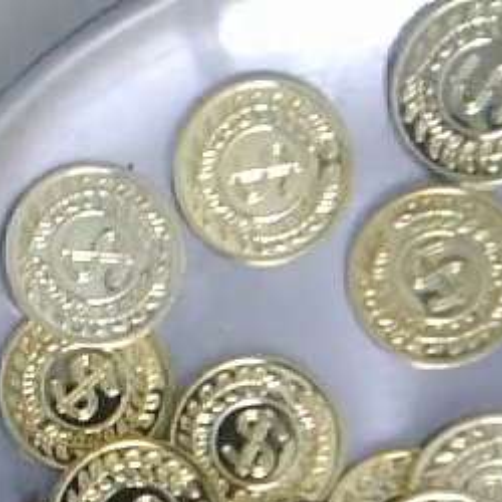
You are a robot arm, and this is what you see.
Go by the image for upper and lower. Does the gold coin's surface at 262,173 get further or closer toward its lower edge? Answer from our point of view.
closer
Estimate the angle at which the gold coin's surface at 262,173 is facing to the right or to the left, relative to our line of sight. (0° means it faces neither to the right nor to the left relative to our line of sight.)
to the right by 4 degrees
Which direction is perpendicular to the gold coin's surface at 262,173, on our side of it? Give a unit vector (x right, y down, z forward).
x=0.06, y=-0.10, z=-0.99
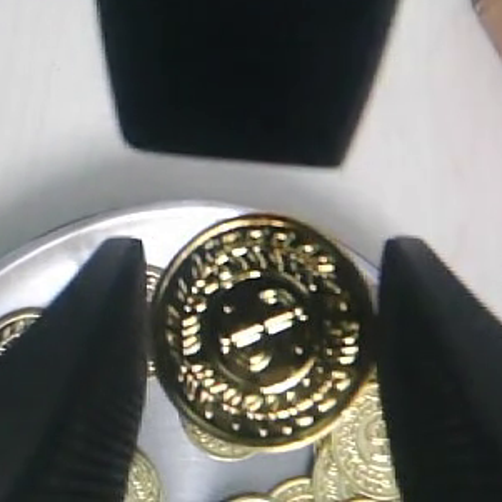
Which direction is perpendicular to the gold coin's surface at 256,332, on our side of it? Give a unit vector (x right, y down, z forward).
x=0.00, y=0.18, z=-0.98
